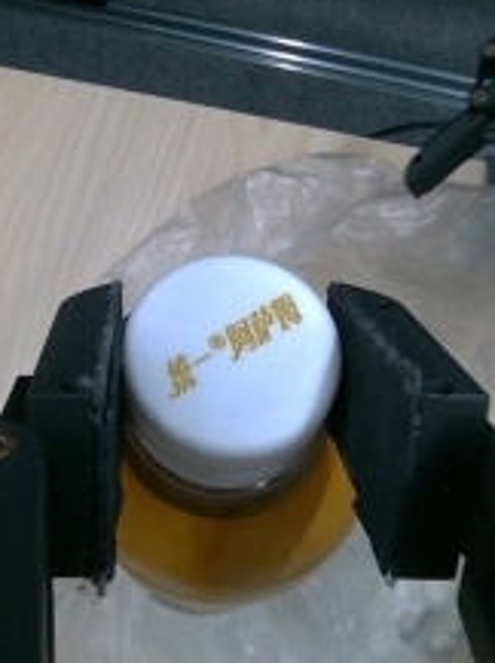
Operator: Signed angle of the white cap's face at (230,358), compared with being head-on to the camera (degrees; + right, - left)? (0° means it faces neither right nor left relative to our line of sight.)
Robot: 4
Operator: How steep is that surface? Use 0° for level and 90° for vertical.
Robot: 4°.
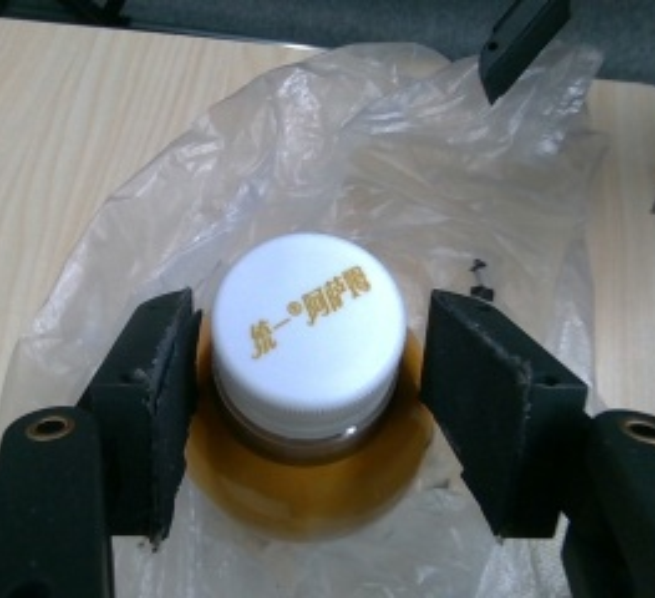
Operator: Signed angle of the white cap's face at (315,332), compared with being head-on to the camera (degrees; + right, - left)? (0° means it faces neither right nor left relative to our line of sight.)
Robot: 0
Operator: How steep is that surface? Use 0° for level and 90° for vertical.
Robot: 6°.
